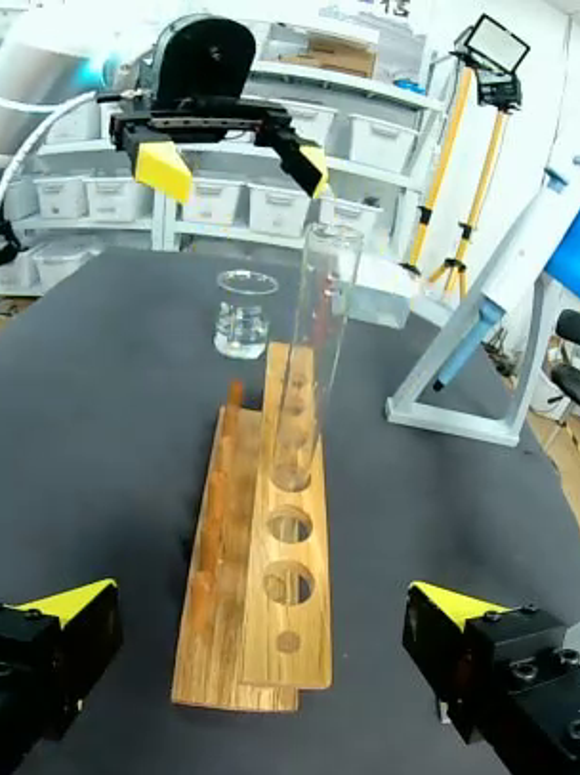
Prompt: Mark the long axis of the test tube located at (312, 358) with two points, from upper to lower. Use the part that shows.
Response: (339, 225) and (283, 490)

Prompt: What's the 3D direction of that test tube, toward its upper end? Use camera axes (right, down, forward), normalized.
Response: x=0.15, y=-0.80, z=-0.58

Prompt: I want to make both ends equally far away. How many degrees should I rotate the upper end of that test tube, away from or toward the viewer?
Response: turn it 35 deg away from the viewer

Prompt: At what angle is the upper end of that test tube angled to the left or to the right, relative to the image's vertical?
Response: 12 deg right

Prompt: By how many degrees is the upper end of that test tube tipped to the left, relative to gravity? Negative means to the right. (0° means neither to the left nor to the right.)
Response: 1

